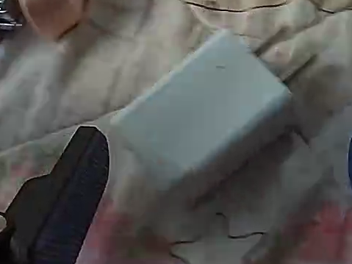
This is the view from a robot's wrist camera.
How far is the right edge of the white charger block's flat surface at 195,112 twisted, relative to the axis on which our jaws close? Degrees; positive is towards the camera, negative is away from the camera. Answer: 12
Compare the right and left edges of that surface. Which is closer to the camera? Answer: Right
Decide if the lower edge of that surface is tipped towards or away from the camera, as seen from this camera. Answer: Towards
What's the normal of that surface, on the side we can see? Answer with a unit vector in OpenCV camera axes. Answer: x=-0.30, y=-0.19, z=-0.93
